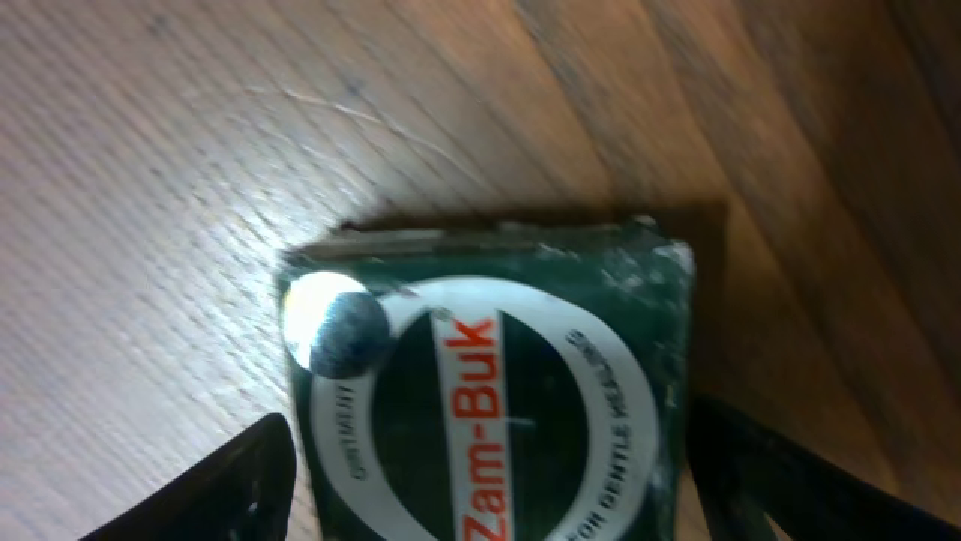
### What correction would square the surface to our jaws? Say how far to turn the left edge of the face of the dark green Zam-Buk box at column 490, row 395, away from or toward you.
Turn it toward me by 4 degrees.

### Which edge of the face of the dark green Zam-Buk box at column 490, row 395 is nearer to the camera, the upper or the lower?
The upper edge.

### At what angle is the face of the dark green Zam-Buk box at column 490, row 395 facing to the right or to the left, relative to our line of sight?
To the left by 3 degrees.

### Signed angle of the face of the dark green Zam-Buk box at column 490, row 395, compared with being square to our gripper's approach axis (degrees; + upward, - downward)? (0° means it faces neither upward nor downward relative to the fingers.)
12

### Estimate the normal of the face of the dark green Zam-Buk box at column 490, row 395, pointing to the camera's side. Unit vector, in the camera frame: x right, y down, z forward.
x=-0.06, y=0.23, z=-0.97

